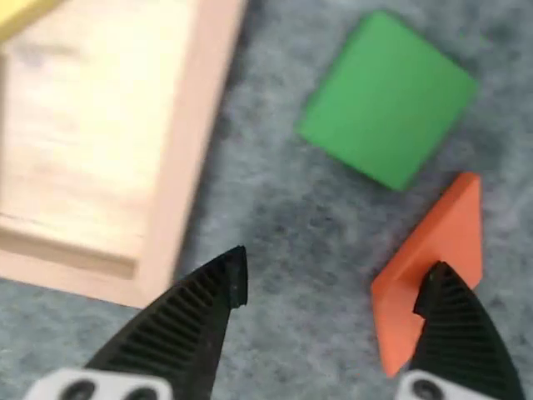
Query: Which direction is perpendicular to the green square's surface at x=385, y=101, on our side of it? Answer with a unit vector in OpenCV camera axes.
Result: (0.06, 0.36, -0.93)
